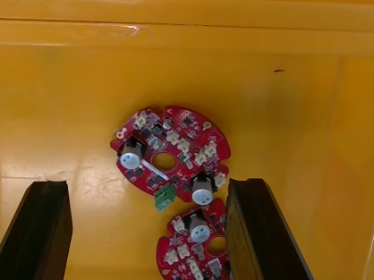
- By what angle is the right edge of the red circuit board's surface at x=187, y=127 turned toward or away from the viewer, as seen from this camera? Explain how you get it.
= Normal (right, down, forward): x=-0.04, y=0.62, z=-0.78
Result: toward by 3°
